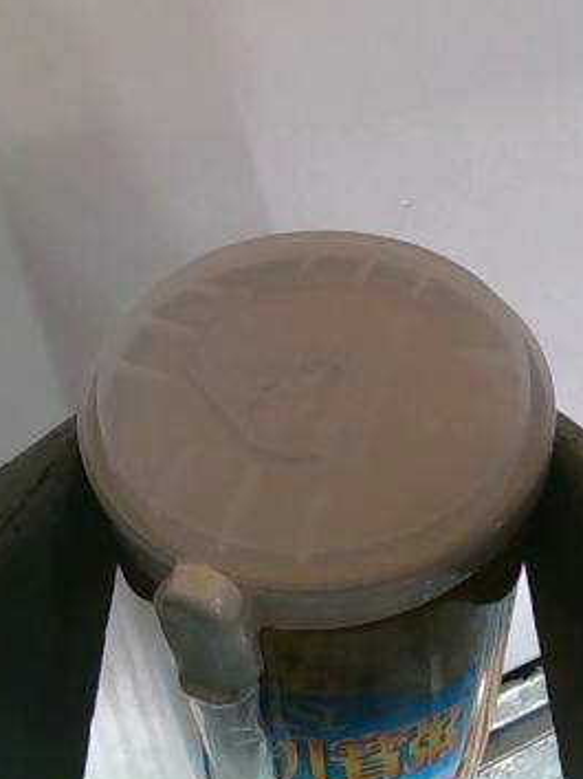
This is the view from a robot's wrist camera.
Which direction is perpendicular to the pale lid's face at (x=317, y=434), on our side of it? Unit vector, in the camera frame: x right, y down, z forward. x=-0.04, y=-0.58, z=-0.81
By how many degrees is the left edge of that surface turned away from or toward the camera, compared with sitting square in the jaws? 0°.
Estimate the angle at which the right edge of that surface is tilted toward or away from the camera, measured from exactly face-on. Toward by 1°.
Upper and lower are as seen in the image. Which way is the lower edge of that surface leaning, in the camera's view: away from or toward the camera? Toward.
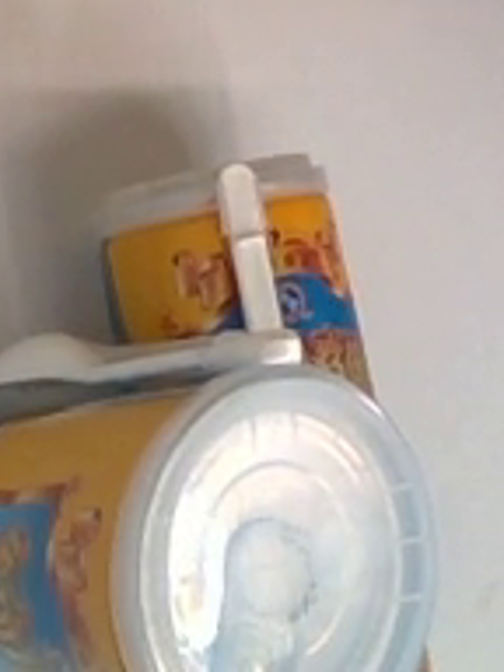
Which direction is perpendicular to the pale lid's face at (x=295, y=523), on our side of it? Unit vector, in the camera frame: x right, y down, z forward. x=0.48, y=-0.05, z=-0.88
